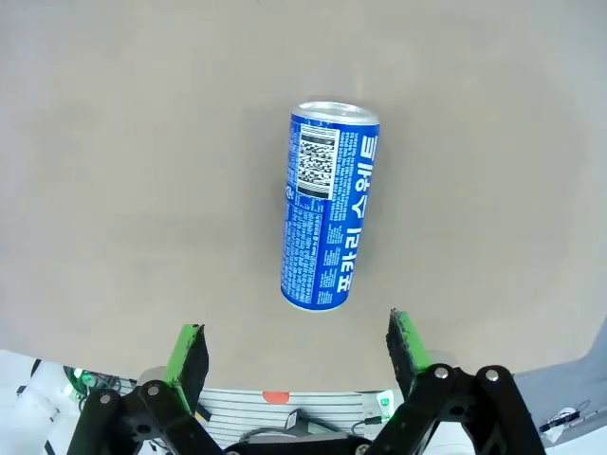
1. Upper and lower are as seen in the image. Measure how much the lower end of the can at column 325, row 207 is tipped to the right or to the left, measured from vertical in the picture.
8 degrees left
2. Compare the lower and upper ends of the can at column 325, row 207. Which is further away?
Lower
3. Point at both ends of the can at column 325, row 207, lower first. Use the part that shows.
column 310, row 310 and column 340, row 103
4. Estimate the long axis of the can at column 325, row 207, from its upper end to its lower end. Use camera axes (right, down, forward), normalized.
[-0.10, 0.87, 0.48]
